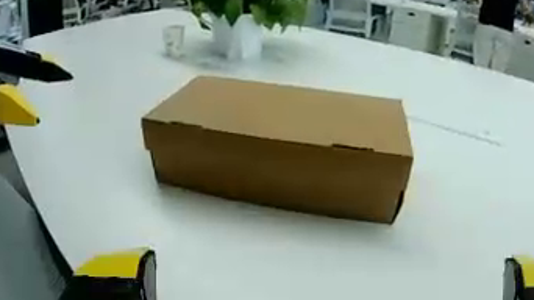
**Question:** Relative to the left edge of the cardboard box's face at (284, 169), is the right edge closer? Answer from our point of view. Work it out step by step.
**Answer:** Normal (right, down, forward): (-0.28, 0.53, -0.80)
Result: yes

